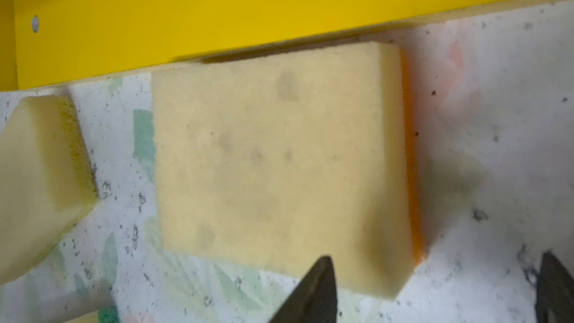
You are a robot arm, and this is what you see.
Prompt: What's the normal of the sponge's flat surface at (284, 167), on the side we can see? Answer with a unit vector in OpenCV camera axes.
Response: (-0.73, 0.20, -0.65)

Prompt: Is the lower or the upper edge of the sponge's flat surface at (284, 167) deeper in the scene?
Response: the lower edge

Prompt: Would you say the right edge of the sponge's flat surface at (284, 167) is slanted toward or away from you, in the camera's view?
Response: toward me

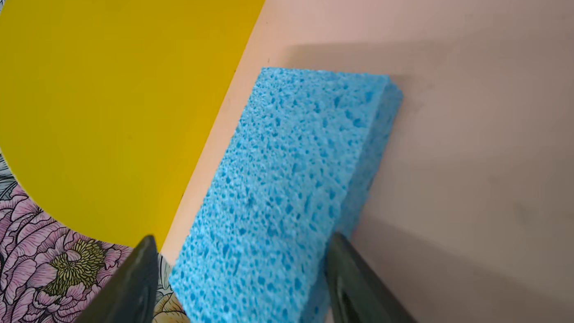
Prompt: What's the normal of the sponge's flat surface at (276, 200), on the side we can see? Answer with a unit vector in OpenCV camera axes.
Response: (-0.53, -0.28, -0.80)

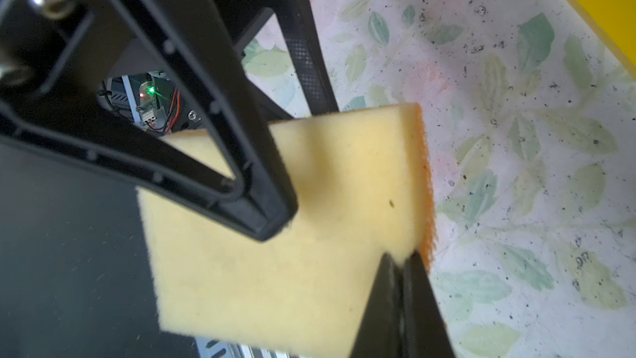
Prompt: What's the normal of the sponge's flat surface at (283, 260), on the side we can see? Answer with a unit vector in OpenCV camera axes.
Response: (-0.51, 0.26, -0.82)

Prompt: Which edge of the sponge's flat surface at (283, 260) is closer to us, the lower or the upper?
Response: the upper edge

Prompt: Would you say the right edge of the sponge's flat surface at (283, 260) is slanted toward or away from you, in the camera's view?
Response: toward me

